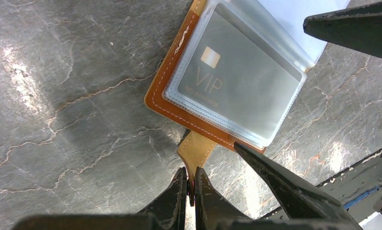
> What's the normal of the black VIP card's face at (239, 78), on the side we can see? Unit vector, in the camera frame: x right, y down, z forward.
x=0.39, y=0.22, z=-0.89
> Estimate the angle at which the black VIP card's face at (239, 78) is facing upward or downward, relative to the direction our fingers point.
up by 29 degrees
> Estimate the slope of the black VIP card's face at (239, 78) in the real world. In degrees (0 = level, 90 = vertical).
3 degrees
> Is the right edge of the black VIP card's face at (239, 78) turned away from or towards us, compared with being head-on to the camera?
away
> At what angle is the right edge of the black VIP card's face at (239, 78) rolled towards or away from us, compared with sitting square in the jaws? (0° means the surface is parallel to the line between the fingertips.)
away by 24 degrees
